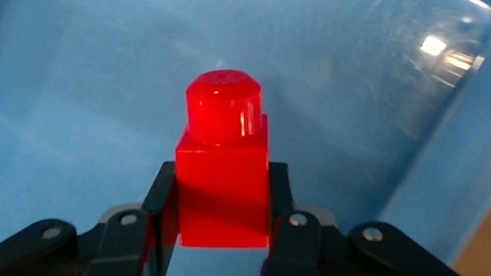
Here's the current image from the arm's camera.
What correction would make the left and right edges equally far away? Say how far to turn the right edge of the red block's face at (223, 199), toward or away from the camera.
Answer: turn it 5 degrees away from the camera
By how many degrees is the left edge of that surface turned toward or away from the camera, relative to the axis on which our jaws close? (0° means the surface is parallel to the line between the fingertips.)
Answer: 1 degree away
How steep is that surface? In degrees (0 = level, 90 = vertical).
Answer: 7 degrees
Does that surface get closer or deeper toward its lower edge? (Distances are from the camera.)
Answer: deeper
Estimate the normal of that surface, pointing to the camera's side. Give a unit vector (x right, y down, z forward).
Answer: (-0.03, 0.28, -0.96)
